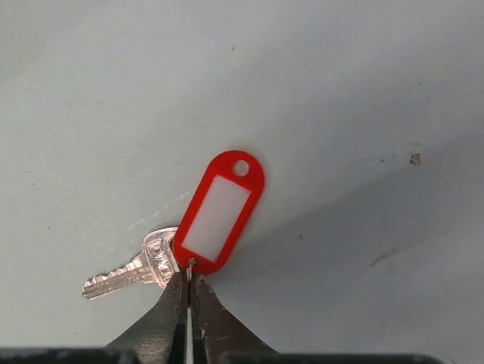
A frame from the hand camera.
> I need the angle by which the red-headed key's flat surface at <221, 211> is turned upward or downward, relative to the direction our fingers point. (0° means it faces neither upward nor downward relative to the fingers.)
upward by 44 deg
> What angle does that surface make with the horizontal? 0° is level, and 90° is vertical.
2 deg
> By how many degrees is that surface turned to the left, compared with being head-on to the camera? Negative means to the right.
7
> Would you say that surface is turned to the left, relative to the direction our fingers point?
yep
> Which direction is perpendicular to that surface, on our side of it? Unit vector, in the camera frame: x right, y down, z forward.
x=-0.07, y=-0.03, z=-1.00
